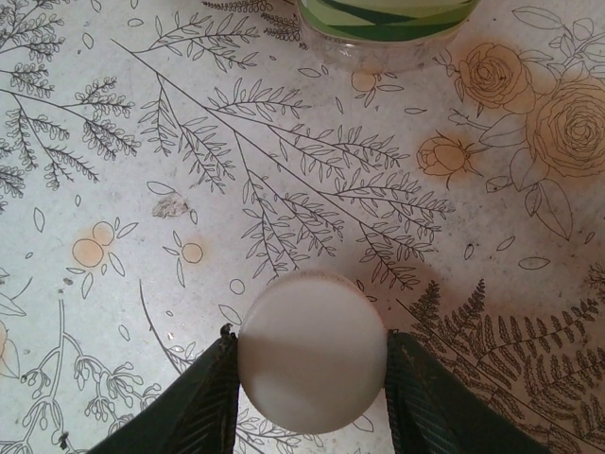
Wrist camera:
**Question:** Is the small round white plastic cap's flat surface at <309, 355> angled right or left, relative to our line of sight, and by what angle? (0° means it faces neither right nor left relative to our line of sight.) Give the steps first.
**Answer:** Normal (right, down, forward): (0.01, -0.03, -1.00)
Result: Right by 2 degrees

